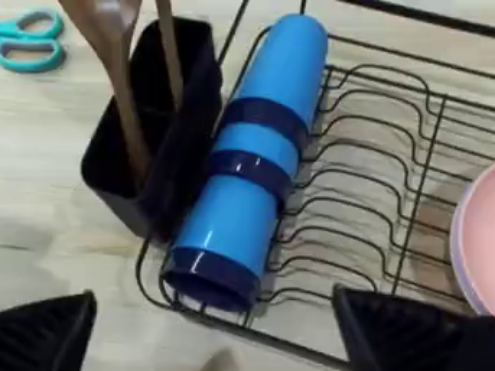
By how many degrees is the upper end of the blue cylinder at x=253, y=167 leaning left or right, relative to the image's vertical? 18 degrees right.
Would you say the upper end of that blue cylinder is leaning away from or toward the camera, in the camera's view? Away from the camera.
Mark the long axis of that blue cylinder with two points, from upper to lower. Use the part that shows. x=303, y=15 and x=208, y=304
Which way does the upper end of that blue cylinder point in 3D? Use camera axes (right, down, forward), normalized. [0.28, -0.86, 0.43]
